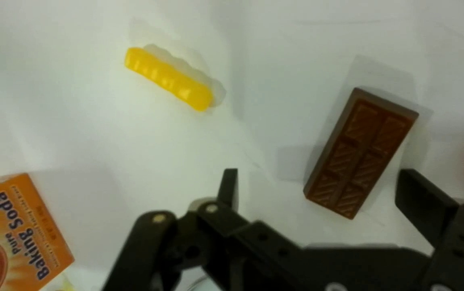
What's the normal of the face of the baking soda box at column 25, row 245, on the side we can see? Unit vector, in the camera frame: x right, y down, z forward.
[0.92, -0.19, -0.35]
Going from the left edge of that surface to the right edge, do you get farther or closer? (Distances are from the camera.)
Farther.
